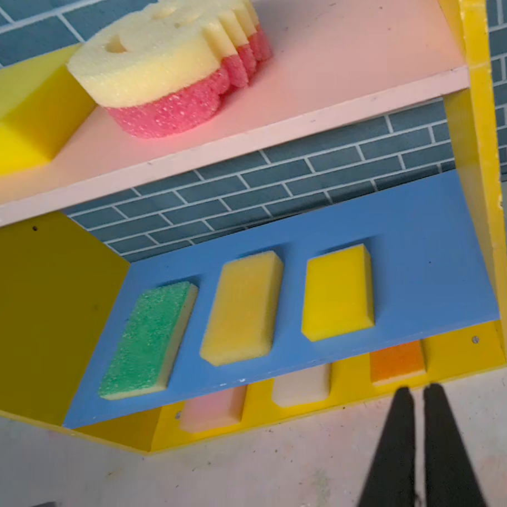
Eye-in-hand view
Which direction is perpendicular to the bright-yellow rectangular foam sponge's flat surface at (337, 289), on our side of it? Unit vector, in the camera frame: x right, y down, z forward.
(-0.50, -0.52, -0.69)
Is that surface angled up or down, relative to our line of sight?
Up.
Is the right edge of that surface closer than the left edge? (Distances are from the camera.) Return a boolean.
True
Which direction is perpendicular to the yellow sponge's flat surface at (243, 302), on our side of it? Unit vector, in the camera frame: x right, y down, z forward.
(-0.52, -0.54, -0.67)
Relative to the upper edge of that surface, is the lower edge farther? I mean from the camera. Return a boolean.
False
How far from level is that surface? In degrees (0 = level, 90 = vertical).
1°.
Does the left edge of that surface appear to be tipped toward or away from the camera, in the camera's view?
Away.
